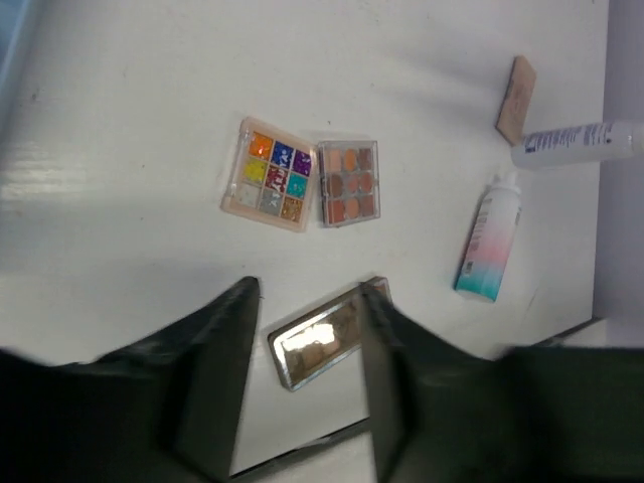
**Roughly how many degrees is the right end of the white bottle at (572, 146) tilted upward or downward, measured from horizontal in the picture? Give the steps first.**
Ends: right (643, 134); left (511, 155)
Result: 9° upward

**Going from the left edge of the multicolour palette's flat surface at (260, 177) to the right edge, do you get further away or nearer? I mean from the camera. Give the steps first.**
Normal (right, down, forward): [0.59, 0.05, -0.81]
Result: further away

